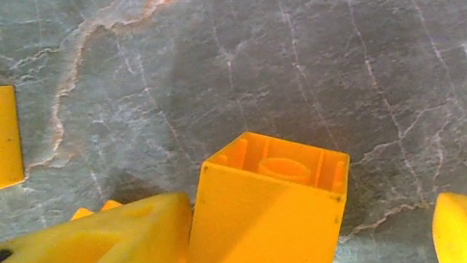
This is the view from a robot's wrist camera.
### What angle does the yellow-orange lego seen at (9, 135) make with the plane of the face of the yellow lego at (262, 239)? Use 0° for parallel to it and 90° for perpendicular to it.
2 deg

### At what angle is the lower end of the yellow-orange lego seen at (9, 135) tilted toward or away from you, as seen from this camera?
away by 6 deg

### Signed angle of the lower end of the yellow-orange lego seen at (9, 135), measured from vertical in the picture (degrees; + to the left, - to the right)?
-4

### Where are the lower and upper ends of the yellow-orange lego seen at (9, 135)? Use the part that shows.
(13, 185) and (6, 85)

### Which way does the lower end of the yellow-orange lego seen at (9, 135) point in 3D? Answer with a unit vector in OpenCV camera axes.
(0.08, 0.98, 0.16)

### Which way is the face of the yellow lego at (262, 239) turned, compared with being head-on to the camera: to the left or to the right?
left

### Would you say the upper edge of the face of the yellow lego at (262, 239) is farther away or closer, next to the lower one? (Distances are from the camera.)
closer

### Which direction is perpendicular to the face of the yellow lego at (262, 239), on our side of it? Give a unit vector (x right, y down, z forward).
(-0.29, 0.21, -0.93)

